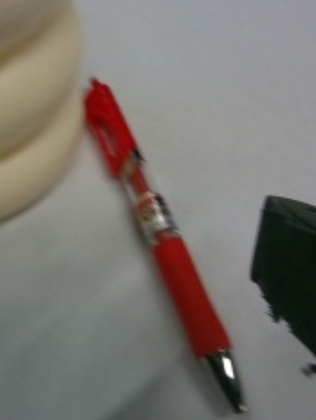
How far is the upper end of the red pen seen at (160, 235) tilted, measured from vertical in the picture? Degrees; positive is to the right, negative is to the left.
-26
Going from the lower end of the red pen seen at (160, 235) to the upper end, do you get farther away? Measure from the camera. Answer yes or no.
Yes.
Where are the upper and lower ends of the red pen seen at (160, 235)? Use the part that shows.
(86, 83) and (244, 410)
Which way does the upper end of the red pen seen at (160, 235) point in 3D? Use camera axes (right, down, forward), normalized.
(-0.38, -0.79, 0.48)
